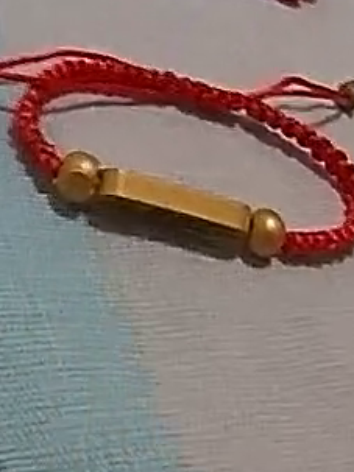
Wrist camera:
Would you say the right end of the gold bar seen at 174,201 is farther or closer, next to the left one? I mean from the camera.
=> Farther
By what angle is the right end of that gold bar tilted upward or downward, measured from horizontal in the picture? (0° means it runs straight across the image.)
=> Down by 17 degrees
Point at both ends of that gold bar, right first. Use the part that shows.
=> 251,226 and 97,178
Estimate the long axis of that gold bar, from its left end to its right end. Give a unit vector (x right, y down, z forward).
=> x=0.89, y=0.25, z=0.38
